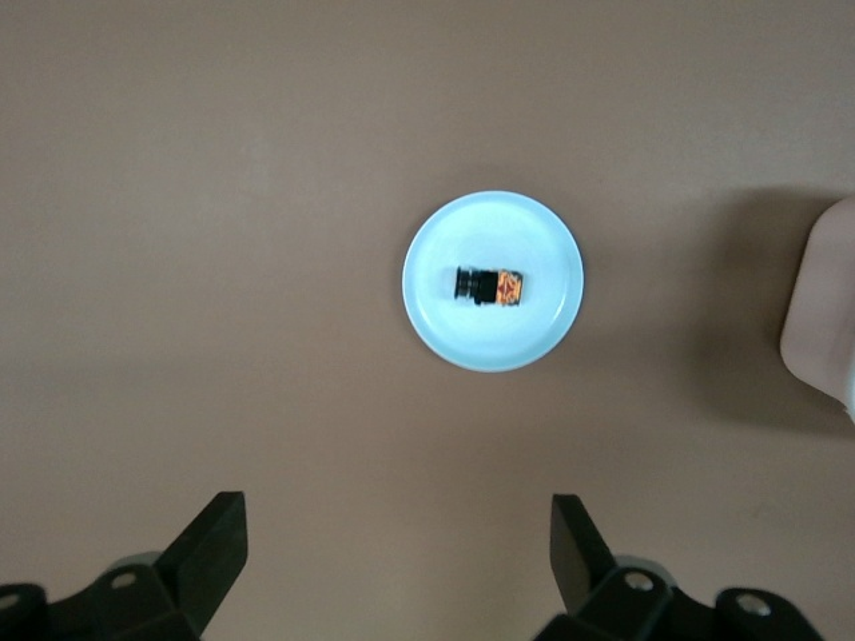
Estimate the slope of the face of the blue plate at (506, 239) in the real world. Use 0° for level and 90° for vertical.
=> 1°
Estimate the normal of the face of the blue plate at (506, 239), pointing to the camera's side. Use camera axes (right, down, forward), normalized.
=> [-0.03, 0.20, -0.98]
